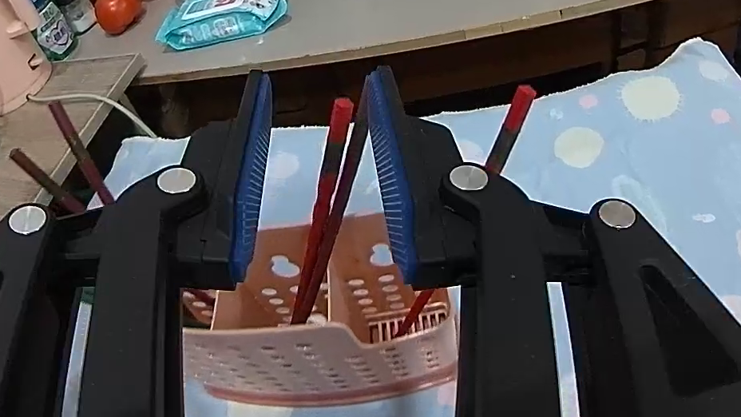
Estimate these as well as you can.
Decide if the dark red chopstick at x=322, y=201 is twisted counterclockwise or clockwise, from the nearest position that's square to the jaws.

clockwise

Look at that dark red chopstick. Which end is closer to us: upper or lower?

the upper end

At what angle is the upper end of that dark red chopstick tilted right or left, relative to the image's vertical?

13 deg right

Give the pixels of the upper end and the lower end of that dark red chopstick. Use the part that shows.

x=345, y=97 and x=299, y=303

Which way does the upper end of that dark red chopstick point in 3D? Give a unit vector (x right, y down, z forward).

(0.20, -0.78, -0.59)

